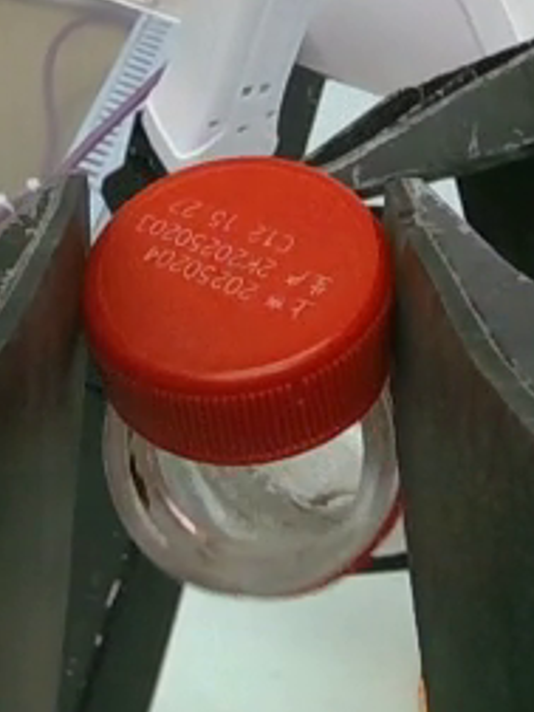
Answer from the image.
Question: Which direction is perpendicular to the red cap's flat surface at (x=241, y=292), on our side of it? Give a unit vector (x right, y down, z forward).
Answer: [-0.13, -0.57, -0.81]

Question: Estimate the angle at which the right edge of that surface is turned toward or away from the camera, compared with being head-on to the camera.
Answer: toward the camera by 10 degrees

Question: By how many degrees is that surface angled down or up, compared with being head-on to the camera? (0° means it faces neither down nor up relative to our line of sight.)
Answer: up by 38 degrees

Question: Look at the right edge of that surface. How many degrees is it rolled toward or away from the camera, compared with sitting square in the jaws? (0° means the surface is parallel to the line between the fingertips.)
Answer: toward the camera by 7 degrees

